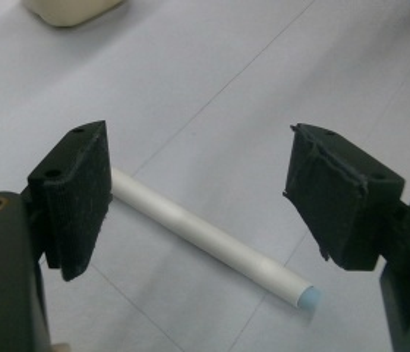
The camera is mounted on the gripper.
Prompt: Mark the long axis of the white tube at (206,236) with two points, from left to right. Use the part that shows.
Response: (107,178) and (317,301)

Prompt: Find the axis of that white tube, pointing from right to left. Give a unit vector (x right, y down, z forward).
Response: x=-0.86, y=-0.45, z=0.23

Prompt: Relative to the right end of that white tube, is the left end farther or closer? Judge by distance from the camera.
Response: Farther.

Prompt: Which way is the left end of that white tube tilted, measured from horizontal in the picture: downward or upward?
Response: Upward.

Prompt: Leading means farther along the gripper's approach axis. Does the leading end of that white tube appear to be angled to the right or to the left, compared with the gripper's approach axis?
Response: To the left.

